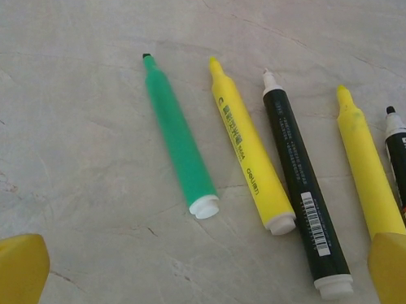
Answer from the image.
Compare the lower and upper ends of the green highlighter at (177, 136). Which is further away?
the upper end
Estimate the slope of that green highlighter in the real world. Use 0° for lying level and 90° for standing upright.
0°
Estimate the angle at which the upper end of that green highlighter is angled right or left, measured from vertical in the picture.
22° left
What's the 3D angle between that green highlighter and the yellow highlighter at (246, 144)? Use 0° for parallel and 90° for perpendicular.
5°
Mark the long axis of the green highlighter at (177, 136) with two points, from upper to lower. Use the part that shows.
(145, 53) and (209, 217)
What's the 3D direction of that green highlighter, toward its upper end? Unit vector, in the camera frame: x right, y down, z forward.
x=-0.34, y=-0.78, z=0.53
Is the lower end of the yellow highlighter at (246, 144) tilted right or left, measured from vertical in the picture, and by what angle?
23° right
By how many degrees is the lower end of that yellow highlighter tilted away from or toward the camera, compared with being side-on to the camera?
35° toward the camera
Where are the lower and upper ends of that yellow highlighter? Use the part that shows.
(284, 234) and (210, 57)
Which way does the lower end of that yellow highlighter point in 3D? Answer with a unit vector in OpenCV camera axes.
x=0.25, y=0.80, z=-0.54
